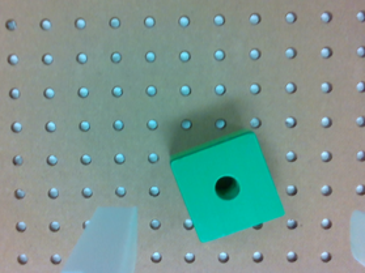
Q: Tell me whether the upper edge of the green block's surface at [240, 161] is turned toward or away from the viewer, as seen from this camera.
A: toward
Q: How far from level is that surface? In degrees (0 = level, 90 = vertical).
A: 0 degrees
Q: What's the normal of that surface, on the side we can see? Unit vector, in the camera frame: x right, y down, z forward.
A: [0.04, 0.12, -0.99]
